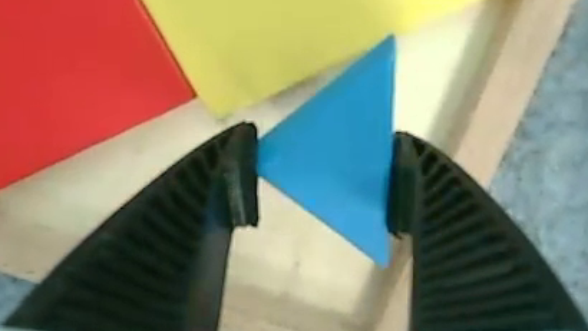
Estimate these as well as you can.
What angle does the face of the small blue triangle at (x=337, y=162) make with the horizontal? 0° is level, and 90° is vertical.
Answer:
18 degrees
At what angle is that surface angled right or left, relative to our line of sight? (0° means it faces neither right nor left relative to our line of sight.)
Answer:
Left by 9 degrees
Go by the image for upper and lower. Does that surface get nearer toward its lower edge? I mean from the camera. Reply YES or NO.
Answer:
NO
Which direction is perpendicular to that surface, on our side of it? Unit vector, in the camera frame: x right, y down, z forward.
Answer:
(-0.22, 0.20, -0.96)
